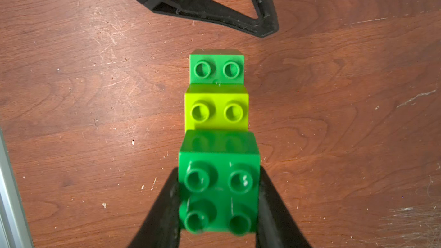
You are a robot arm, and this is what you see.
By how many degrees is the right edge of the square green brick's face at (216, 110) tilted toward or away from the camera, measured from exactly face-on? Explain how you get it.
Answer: Normal (right, down, forward): [-0.04, 0.37, -0.93]
Result: Toward by 3 degrees.
